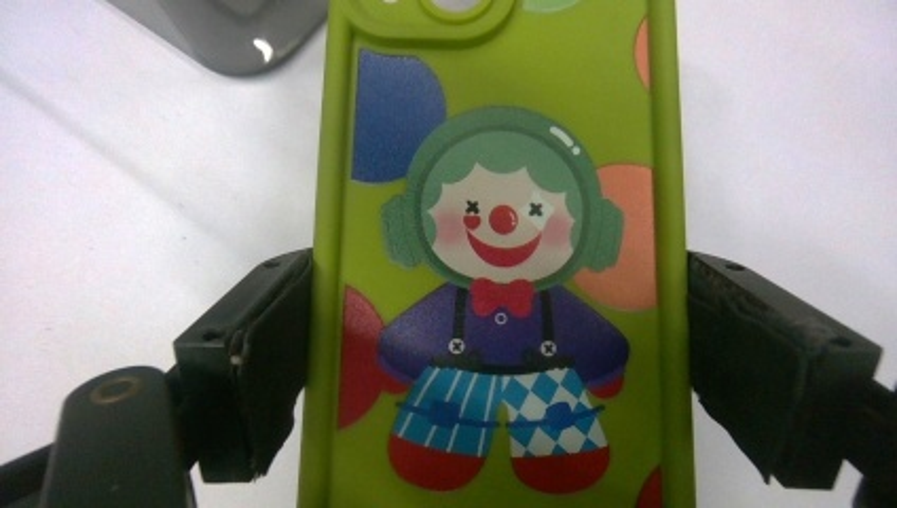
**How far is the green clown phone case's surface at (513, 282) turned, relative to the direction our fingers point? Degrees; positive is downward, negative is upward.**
-24

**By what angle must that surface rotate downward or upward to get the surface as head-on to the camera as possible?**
Turn it 3° downward.

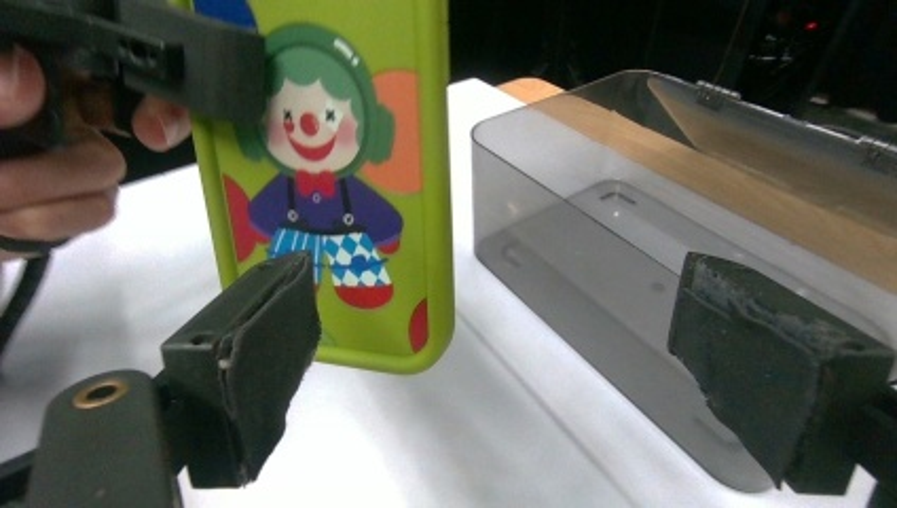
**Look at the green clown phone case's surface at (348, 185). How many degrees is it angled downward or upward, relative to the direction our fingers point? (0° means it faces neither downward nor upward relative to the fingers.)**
1° downward.

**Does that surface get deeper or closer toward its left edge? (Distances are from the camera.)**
Deeper.

